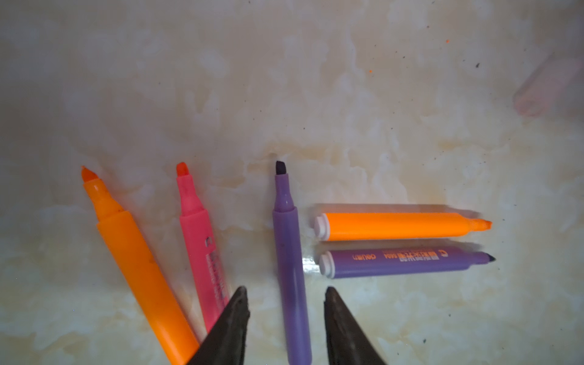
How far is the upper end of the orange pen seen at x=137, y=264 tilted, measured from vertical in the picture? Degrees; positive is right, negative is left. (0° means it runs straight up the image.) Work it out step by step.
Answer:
Ends: upper x=84, y=166; lower x=188, y=360
Result: -28
